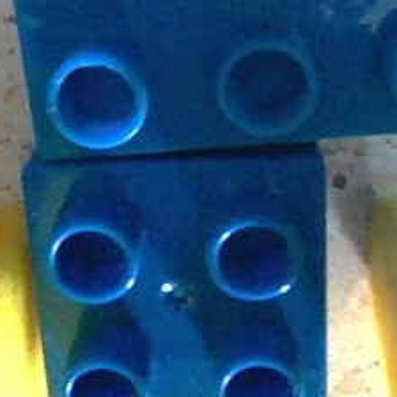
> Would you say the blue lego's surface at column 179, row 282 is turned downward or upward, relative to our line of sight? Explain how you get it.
Normal (right, down, forward): [0.00, 0.47, -0.88]
Result: Downward.
